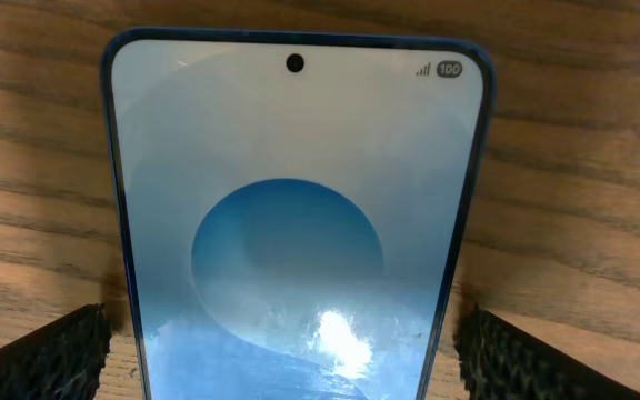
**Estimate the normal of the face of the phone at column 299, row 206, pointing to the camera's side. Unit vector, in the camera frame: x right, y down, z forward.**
x=0.06, y=0.34, z=-0.94

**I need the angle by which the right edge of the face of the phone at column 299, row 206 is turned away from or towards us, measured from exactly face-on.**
1 deg away from us

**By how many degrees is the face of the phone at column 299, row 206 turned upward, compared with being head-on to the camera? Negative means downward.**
-21

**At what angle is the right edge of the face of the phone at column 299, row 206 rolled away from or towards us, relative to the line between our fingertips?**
1 deg towards us

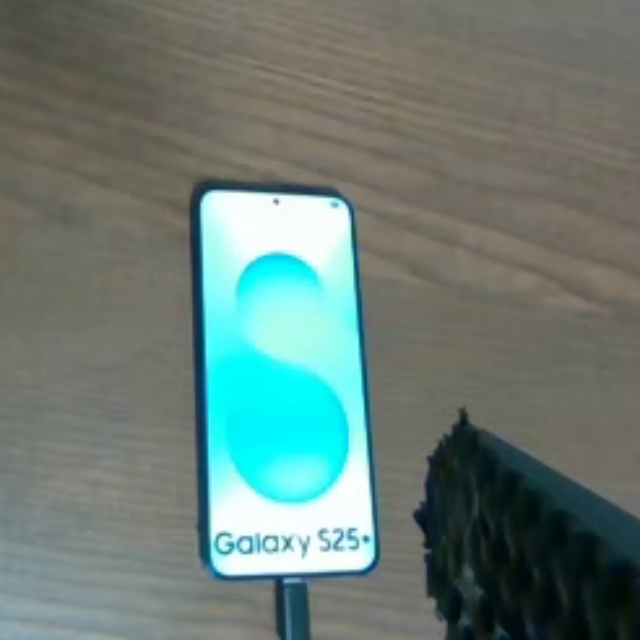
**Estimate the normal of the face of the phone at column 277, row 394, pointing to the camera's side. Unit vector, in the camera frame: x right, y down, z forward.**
x=0.50, y=-0.09, z=-0.86

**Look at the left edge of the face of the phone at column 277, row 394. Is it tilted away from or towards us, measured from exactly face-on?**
Towards us

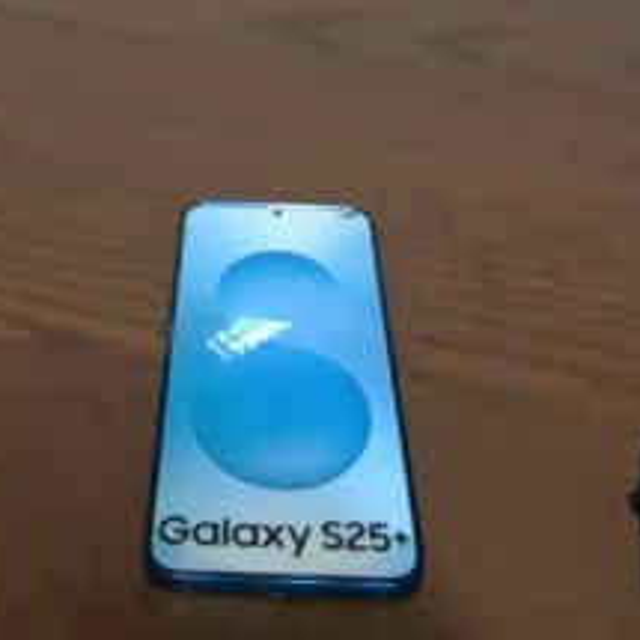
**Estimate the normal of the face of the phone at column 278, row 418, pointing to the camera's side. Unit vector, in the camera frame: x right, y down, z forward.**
x=0.09, y=-0.71, z=-0.70

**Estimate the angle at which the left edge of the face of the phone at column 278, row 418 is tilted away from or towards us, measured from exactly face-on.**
5 deg towards us

